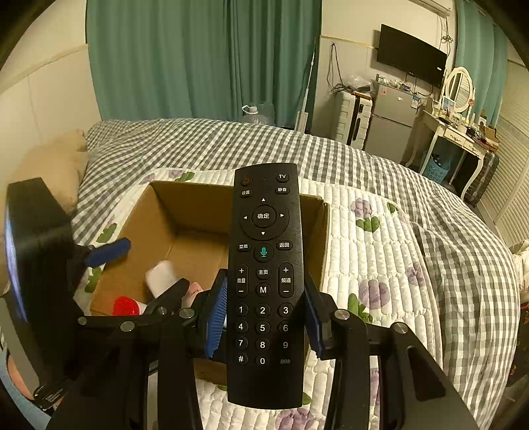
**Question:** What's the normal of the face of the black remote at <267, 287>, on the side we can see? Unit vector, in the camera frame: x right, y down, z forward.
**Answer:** [-0.13, -0.40, -0.91]

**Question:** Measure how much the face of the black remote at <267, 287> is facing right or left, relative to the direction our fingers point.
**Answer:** 10° left.

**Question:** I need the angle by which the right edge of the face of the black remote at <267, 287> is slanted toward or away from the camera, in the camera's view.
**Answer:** 7° toward the camera.

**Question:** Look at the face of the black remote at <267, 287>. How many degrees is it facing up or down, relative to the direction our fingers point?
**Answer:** 37° up.

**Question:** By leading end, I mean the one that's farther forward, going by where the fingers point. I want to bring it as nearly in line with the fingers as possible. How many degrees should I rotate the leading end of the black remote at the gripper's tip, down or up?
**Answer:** Turn it 53° down.

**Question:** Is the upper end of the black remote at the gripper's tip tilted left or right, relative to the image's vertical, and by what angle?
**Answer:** 1° right.

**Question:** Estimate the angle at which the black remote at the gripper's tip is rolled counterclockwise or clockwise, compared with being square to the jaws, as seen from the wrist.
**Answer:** 1° clockwise.

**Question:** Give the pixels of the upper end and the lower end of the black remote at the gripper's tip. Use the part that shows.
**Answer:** <267, 162> and <264, 409>

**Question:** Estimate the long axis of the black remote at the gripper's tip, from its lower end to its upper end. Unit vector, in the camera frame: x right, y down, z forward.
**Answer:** [0.01, -0.91, 0.41]

